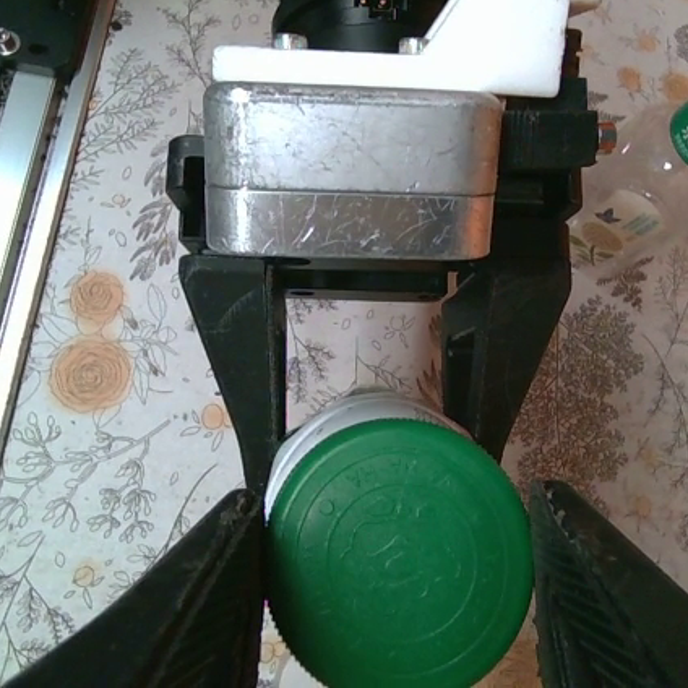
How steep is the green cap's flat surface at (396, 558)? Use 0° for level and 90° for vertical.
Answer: 12 degrees
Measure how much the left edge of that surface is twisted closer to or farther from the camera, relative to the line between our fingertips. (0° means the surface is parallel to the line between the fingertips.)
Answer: closer by 5 degrees
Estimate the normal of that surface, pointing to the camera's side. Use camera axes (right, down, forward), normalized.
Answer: (0.01, -0.07, -1.00)
